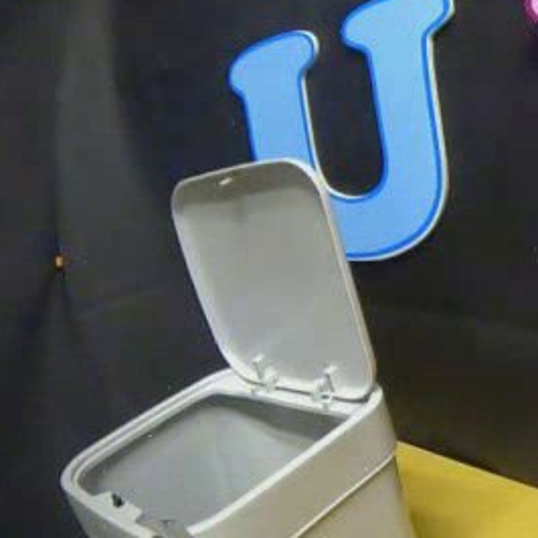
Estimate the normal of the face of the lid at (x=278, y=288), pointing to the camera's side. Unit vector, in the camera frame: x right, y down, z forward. (-0.75, 0.34, -0.57)
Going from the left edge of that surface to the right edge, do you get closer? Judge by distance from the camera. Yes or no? Yes
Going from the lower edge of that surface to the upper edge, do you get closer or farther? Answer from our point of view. Closer
